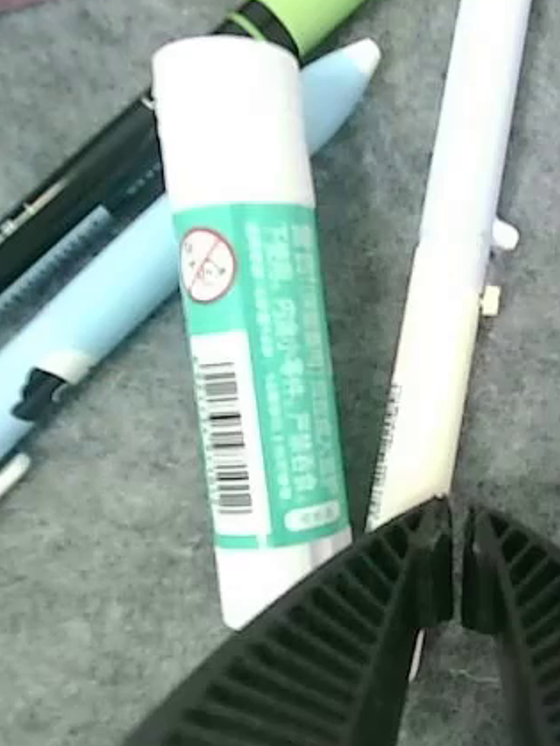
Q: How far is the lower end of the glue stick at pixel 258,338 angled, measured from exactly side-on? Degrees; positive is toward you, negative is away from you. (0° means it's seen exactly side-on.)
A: -2
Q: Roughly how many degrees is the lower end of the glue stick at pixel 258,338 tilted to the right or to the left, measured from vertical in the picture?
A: To the right by 7 degrees
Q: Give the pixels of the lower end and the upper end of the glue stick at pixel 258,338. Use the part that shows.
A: 292,617 and 220,36
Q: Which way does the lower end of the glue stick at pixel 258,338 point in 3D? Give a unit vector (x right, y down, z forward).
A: x=0.11, y=0.99, z=0.08
